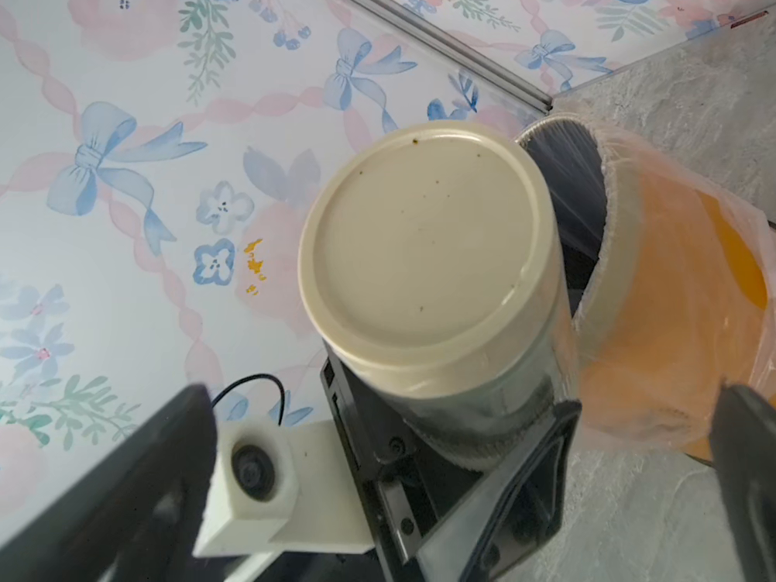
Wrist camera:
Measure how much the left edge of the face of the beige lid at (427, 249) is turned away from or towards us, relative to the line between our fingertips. Away by 11°
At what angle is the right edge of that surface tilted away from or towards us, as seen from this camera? Towards by 17°
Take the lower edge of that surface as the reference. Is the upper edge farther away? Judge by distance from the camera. Yes
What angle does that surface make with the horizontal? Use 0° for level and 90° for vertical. 46°
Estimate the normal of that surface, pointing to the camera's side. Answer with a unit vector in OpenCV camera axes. [-0.32, -0.35, -0.88]
